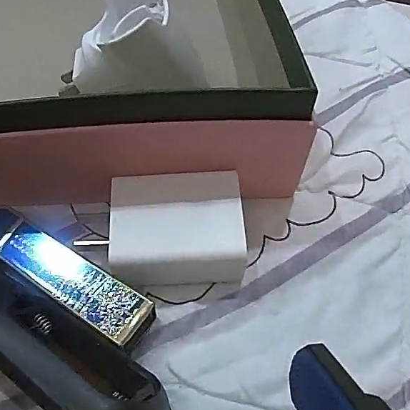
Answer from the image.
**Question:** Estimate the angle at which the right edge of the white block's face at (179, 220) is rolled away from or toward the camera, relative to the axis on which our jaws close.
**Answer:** Toward the camera by 10°

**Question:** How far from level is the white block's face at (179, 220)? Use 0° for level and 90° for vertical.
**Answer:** 2°

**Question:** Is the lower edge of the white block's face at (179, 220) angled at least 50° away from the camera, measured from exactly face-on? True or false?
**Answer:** False

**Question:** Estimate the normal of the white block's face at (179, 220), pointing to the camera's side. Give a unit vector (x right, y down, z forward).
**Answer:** x=0.02, y=-0.53, z=-0.85

